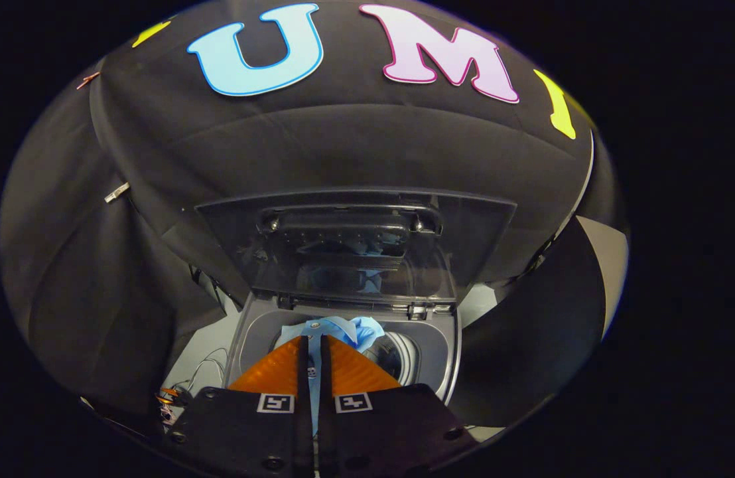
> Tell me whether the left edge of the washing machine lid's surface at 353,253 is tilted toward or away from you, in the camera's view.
away from me
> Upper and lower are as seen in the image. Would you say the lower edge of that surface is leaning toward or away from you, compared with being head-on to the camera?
away from me
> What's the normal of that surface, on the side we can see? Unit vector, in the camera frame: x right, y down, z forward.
[-0.08, 0.68, -0.73]
